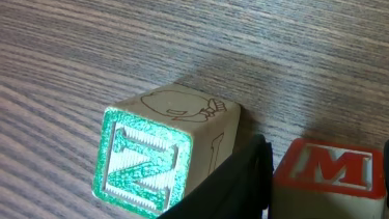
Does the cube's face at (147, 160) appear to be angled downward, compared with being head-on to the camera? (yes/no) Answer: yes
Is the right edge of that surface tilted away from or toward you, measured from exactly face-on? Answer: toward me
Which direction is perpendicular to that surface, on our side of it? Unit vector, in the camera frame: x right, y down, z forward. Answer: [-0.54, 0.26, -0.80]
